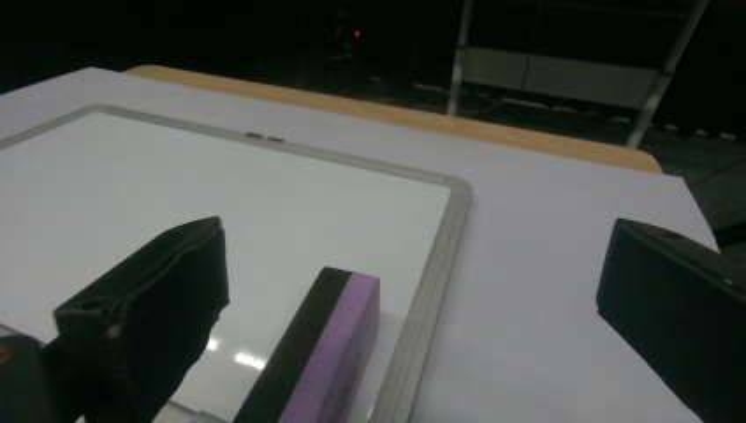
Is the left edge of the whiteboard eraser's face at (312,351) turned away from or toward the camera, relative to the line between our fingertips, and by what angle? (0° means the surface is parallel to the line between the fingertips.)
toward by 1°
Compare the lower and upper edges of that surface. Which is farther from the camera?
upper
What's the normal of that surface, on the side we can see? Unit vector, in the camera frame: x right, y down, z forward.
(0.02, -0.79, -0.62)
